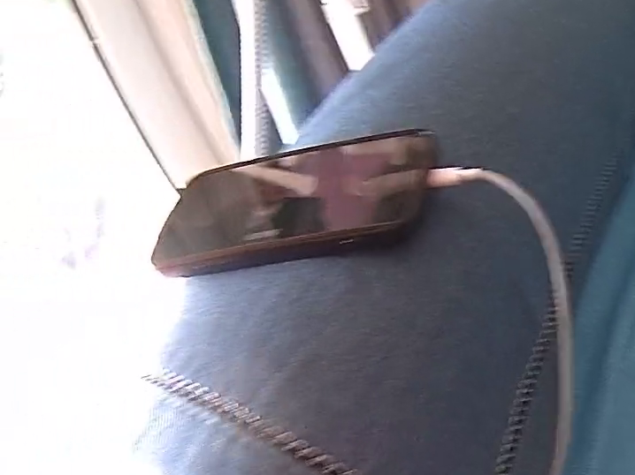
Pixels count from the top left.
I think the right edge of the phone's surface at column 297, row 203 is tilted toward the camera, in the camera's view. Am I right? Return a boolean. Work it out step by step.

Normal (right, down, forward): [-0.37, -0.70, -0.61]
Result: True

